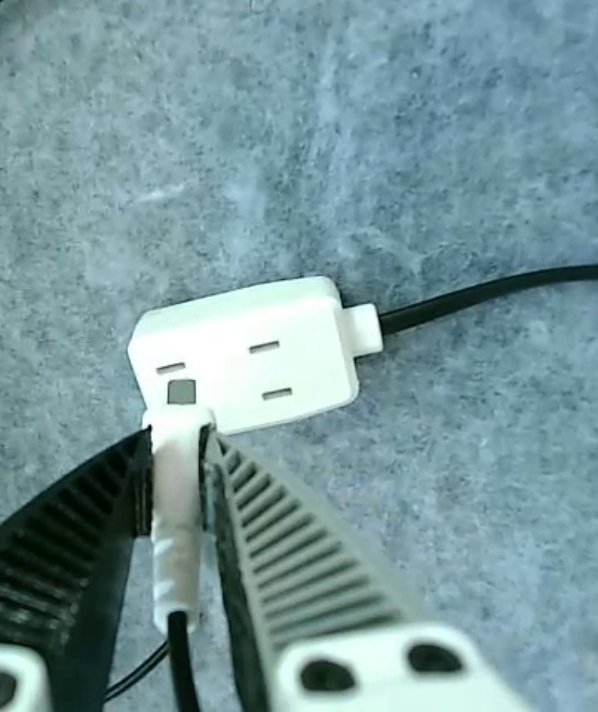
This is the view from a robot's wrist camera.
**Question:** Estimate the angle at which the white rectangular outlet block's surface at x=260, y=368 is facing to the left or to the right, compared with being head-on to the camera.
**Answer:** 4° to the left

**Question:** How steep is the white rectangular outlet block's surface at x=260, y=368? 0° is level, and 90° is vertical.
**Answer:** 4°

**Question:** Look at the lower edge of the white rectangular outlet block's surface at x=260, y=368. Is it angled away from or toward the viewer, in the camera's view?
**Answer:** away from the viewer

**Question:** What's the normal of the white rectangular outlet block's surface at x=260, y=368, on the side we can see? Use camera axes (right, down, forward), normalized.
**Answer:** x=-0.01, y=0.30, z=-0.95

